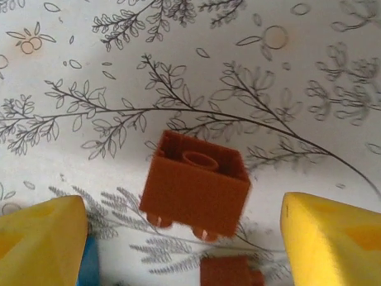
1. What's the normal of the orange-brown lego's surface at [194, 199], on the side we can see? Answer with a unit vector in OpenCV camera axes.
[-0.08, 0.26, -0.96]
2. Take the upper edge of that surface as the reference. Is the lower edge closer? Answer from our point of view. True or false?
false
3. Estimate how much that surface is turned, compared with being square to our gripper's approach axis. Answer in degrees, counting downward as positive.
-20
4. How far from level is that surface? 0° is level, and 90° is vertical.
4 degrees
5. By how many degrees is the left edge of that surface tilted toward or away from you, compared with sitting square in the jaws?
away by 6 degrees
